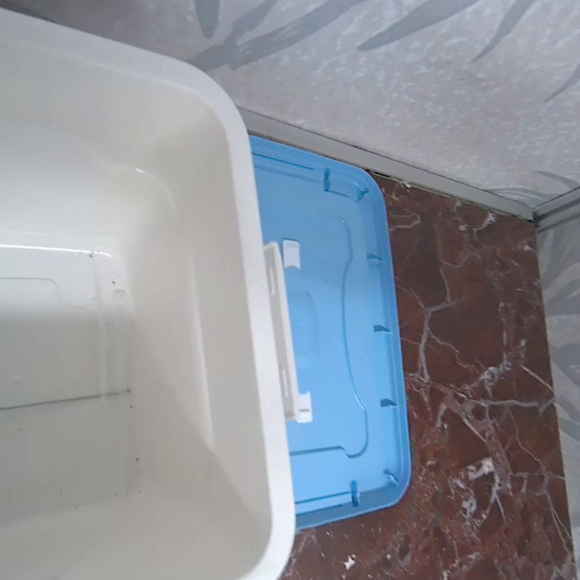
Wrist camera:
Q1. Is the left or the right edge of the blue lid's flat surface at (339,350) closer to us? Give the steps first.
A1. Normal (right, down, forward): (0.53, -0.26, -0.81)
Result: The left edge

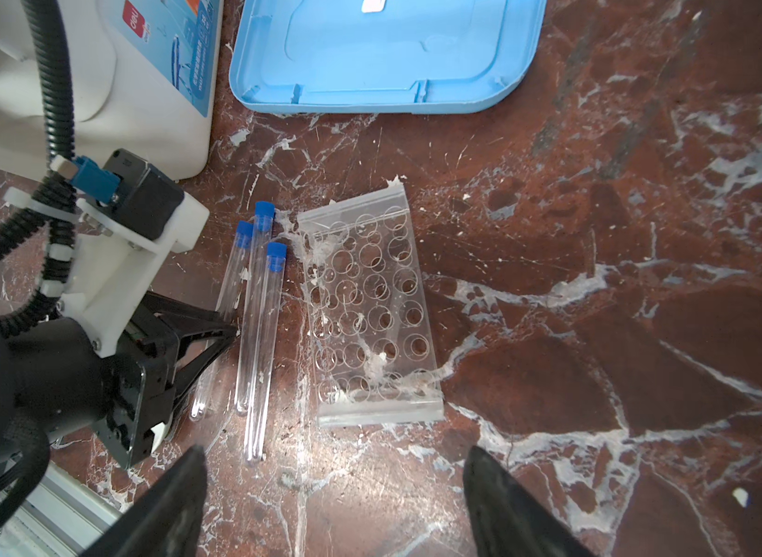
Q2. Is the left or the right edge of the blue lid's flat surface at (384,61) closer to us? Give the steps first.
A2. Normal (right, down, forward): (-0.18, -0.15, -0.97)
Result: The right edge

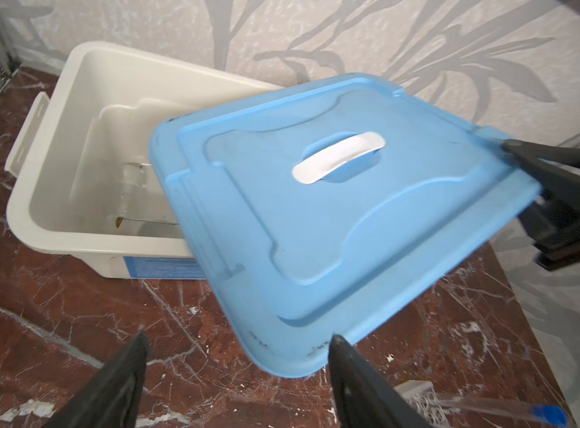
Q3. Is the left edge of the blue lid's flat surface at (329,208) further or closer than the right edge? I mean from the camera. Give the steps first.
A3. Normal (right, down, forward): (0.23, -0.60, -0.77)
Result: Closer

